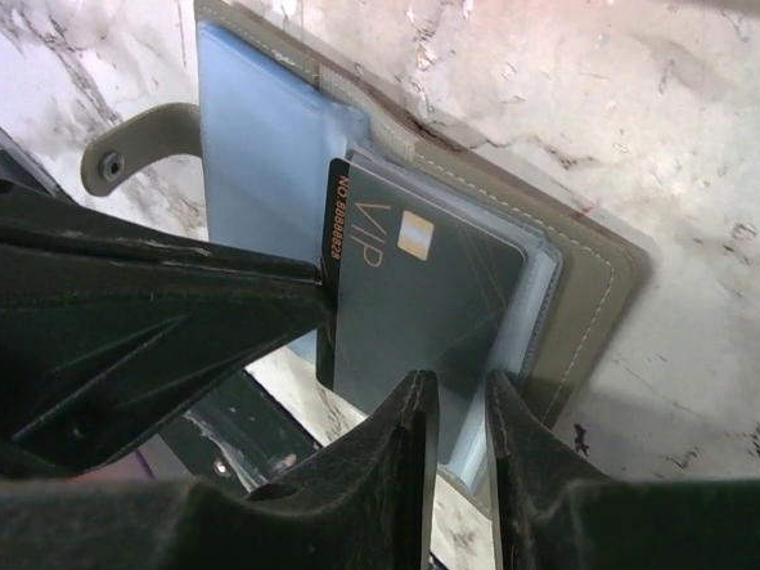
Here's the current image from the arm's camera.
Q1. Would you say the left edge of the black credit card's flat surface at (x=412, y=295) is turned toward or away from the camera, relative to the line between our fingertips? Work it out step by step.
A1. Normal (right, down, forward): (-0.61, 0.39, -0.69)
Line between the fingertips: (0.98, -0.01, -0.18)
Result: Away

